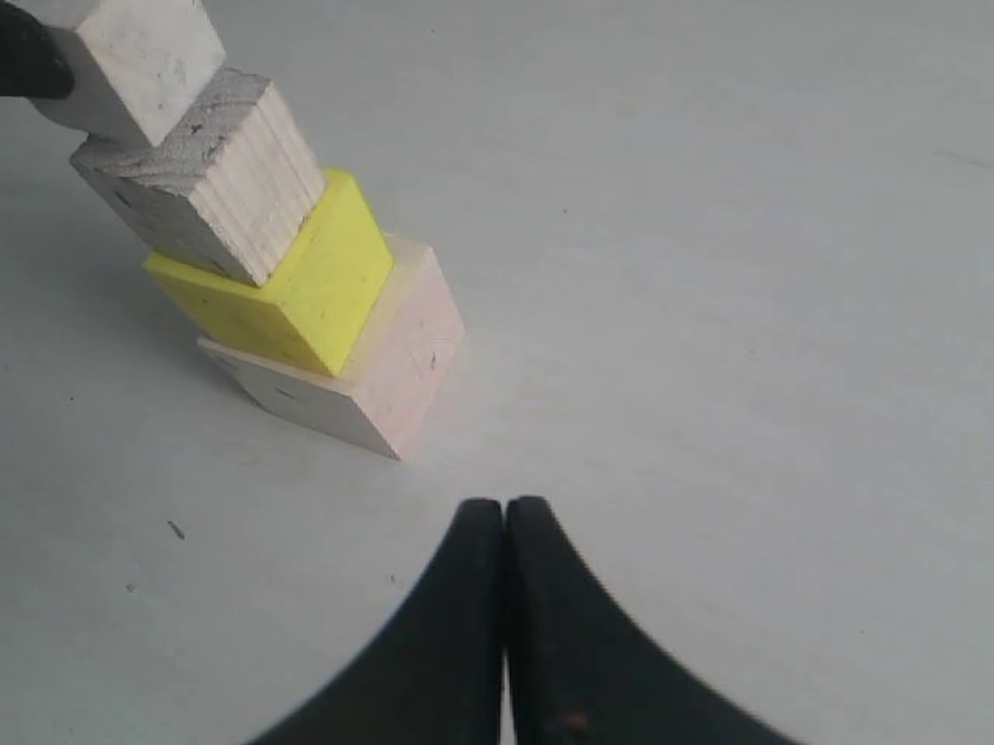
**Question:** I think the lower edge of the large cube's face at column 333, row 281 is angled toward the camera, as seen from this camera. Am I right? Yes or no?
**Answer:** no

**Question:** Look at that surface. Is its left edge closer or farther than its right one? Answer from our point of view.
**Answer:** closer

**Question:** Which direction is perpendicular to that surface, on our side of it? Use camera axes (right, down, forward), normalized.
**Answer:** (0.91, 0.28, -0.31)

